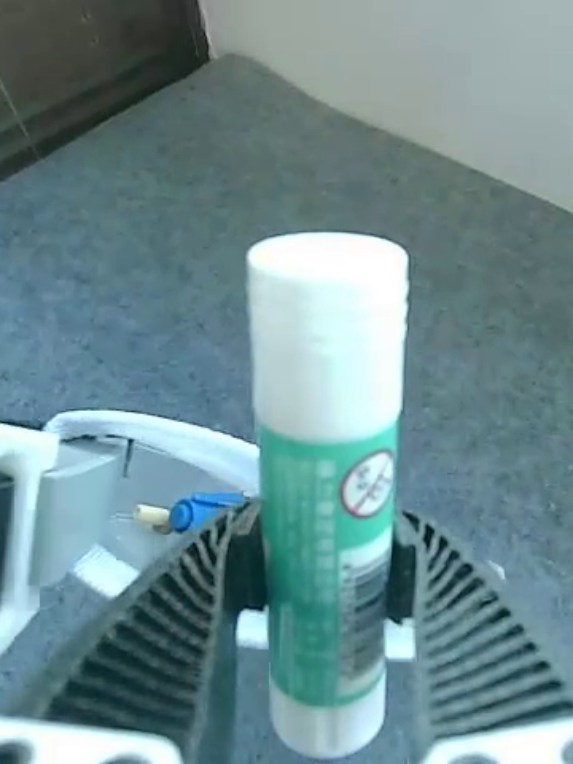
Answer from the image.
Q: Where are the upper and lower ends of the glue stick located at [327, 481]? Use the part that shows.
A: [334, 232] and [320, 758]
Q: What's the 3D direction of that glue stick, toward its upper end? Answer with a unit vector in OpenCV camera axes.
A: x=0.00, y=-0.92, z=-0.40
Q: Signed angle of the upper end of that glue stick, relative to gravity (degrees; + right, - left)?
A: 17
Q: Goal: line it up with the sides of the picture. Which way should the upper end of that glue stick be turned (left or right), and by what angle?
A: turn it 2° left
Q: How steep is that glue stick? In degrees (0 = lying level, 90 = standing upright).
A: 60°
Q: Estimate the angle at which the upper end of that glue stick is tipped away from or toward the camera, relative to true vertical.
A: 26° away from the camera
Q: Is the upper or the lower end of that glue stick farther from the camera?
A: the lower end
